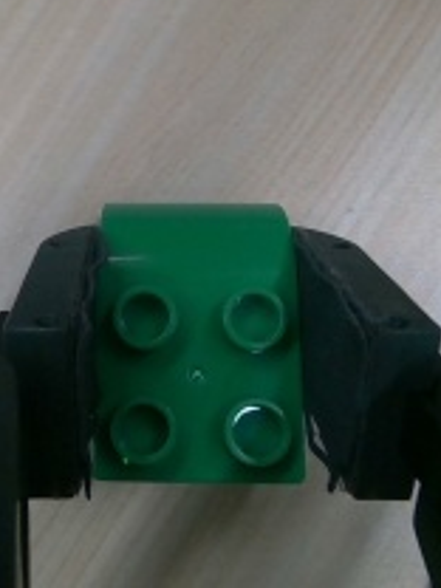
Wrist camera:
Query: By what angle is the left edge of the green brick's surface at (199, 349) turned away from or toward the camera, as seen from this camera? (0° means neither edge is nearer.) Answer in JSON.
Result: {"direction": "toward", "degrees": 4}
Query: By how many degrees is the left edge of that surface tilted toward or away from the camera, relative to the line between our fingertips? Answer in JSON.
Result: {"direction": "away", "degrees": 2}
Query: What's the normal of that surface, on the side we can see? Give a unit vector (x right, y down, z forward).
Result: x=0.10, y=-0.19, z=-0.98
